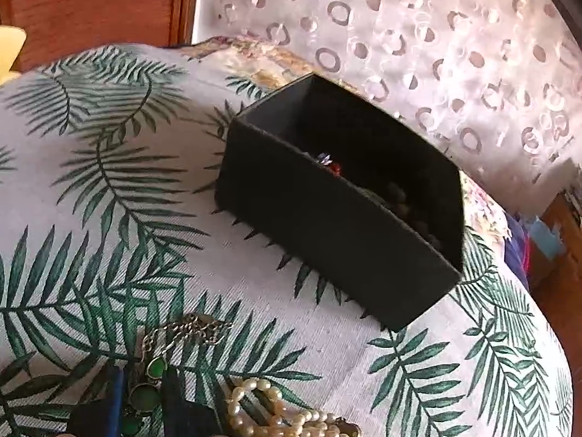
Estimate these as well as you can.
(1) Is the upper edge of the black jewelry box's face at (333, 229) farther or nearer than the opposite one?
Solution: Nearer
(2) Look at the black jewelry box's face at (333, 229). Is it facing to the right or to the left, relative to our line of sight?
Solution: Left
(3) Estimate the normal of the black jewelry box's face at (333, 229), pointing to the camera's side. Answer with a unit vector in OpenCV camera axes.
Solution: (-0.41, 0.52, -0.75)
